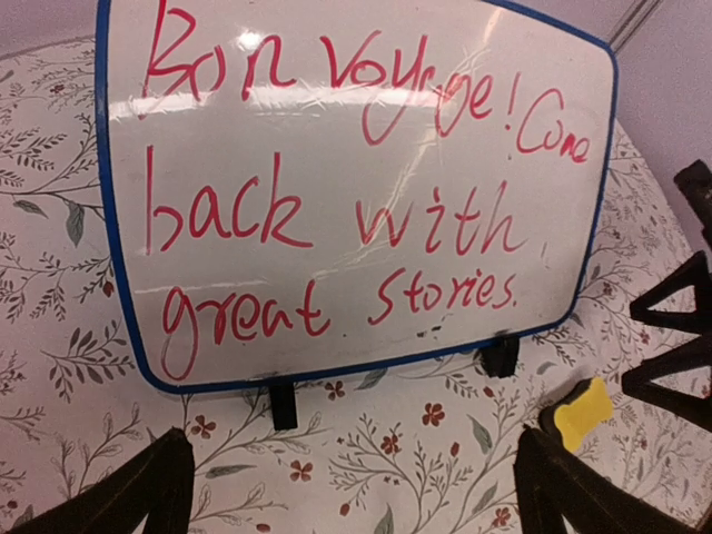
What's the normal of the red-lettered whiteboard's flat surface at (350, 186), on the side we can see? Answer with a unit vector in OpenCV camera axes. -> [0.31, 0.39, -0.87]
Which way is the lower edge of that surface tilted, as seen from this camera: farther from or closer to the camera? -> farther
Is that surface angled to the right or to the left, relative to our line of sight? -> right
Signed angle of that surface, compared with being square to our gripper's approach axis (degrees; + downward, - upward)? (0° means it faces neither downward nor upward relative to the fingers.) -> -2
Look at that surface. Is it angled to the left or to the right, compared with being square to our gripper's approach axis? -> right
